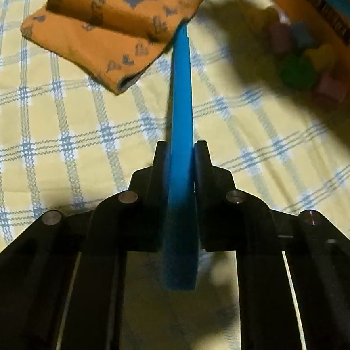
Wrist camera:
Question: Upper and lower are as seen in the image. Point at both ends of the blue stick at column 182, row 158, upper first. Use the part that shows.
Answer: column 180, row 24 and column 183, row 290

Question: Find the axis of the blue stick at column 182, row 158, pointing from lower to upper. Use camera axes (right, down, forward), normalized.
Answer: x=0.01, y=-0.85, z=0.52

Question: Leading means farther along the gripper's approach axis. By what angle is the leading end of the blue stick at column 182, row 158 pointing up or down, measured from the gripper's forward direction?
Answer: up by 23°

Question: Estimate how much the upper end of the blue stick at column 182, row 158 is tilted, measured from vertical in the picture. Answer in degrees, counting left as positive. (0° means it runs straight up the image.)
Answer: 1

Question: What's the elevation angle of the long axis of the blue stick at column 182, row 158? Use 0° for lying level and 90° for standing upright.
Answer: 17°

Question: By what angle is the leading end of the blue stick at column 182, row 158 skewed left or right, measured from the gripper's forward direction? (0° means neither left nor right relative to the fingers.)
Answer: 0°

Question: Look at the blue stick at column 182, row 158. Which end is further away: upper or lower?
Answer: upper

